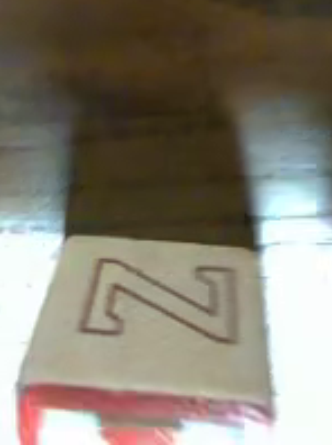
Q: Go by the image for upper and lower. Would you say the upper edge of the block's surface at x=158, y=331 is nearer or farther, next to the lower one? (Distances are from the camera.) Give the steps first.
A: Normal (right, down, forward): x=0.01, y=-0.80, z=-0.60
Result: farther
